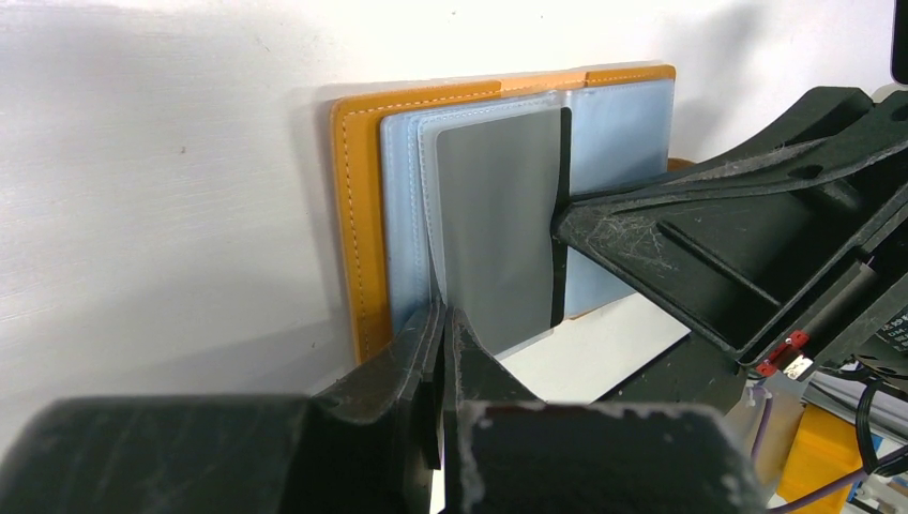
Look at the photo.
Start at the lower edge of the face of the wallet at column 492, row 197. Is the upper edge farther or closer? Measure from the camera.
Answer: Closer
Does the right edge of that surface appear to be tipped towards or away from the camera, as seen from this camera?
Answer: Away
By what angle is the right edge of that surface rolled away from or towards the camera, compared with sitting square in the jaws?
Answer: Away by 38 degrees
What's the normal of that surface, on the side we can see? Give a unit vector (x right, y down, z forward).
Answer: (0.59, 0.29, -0.75)
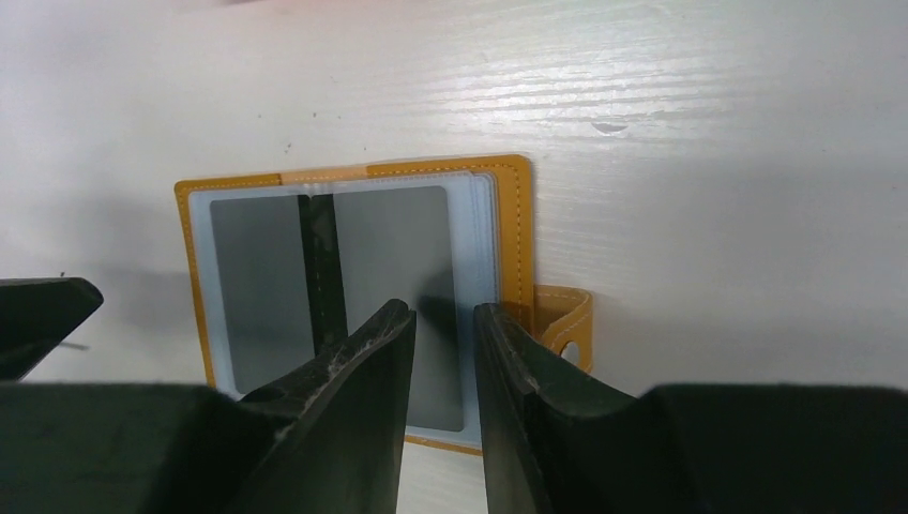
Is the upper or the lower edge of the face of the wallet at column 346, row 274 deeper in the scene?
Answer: Lower
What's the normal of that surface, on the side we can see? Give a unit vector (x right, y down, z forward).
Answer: (-0.41, 0.17, -0.90)
